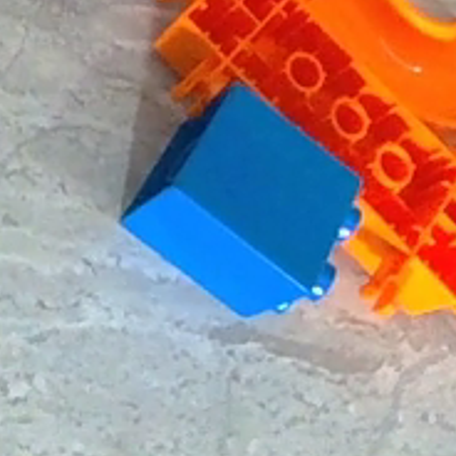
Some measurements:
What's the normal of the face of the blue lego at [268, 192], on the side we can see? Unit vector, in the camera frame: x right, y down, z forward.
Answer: [0.44, -0.24, -0.86]
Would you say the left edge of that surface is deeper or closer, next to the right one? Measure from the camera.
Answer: closer
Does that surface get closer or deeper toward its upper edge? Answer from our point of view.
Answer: deeper
